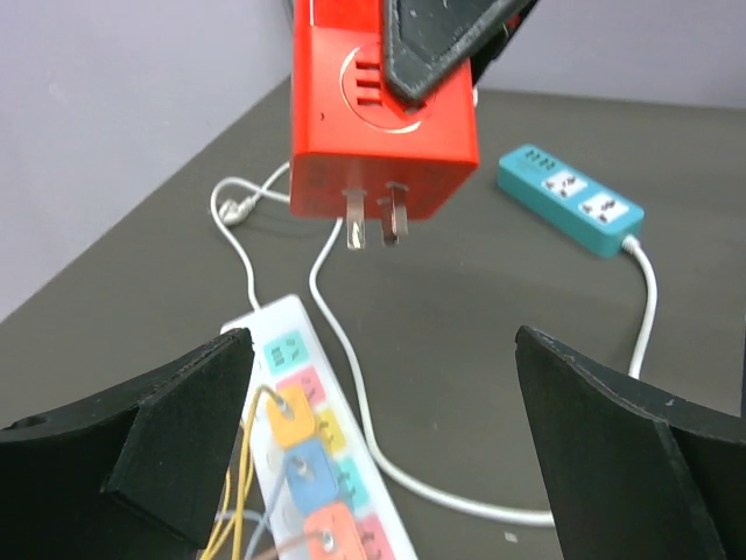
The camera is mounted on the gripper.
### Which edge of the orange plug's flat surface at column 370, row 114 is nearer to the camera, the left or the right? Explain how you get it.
Normal (right, down, forward): (0.16, -0.10, -0.98)
Result: The left edge

